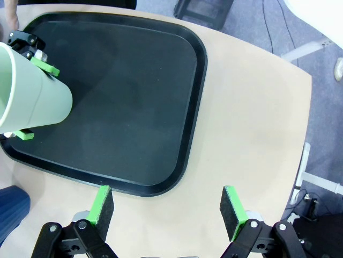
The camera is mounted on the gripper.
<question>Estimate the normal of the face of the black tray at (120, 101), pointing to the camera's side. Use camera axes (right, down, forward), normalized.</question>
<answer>[0.09, 0.03, -1.00]</answer>
